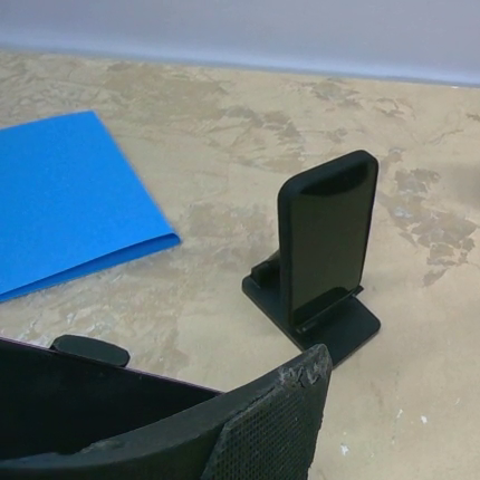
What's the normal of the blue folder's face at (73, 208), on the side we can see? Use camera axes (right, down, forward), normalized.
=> (-0.07, -0.56, -0.83)
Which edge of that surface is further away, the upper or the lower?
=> Upper.
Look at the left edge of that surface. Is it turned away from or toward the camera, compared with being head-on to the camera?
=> Away.
